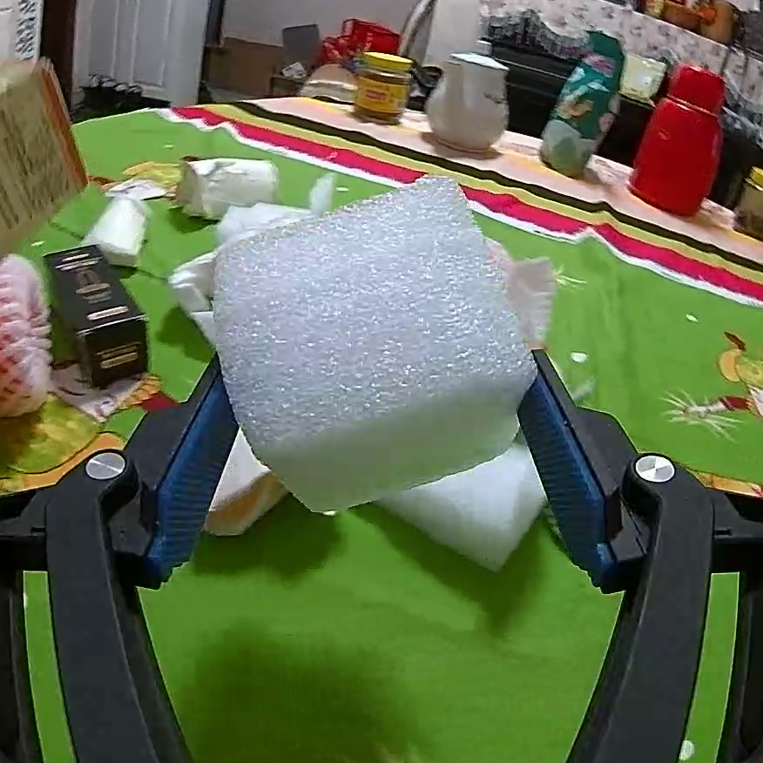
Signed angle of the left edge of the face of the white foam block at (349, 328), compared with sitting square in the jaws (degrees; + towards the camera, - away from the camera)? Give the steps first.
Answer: Normal (right, down, forward): (-0.08, -0.32, -0.94)
Line between the fingertips: (1.00, 0.00, 0.00)
Result: -5
